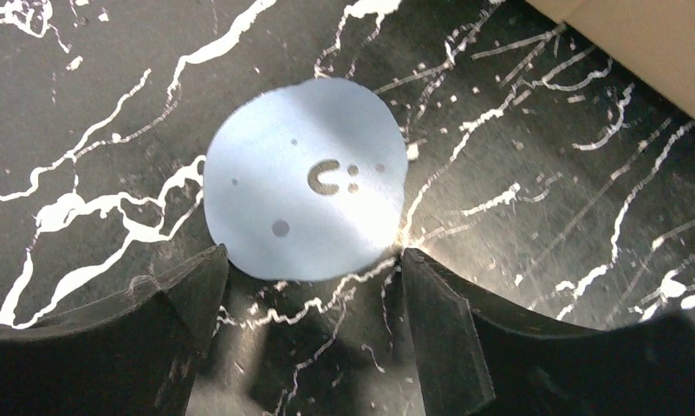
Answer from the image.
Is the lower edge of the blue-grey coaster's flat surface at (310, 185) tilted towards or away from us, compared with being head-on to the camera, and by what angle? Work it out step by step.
Normal (right, down, forward): (0.07, -0.09, -0.99)
Result: towards by 8°
